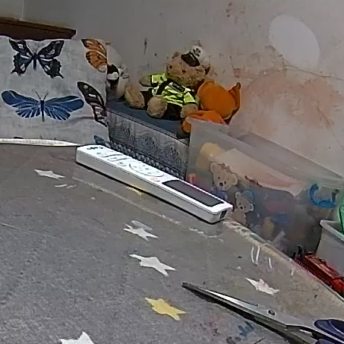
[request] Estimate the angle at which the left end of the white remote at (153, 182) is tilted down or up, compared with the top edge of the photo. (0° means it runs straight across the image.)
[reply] 24° up
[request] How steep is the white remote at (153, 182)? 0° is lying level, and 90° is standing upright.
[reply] 0°
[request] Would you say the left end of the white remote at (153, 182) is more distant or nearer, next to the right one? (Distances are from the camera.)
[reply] more distant
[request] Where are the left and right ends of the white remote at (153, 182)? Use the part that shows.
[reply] (76, 150) and (228, 217)
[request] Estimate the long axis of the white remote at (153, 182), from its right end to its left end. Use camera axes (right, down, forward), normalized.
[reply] (-0.84, -0.32, 0.44)
